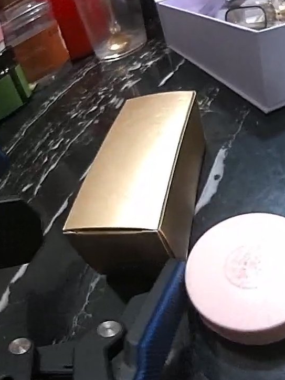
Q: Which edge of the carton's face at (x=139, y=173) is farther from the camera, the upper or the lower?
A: upper
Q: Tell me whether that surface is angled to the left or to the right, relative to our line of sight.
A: left
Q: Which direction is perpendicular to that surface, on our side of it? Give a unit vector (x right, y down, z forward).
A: (-0.32, -0.68, -0.66)
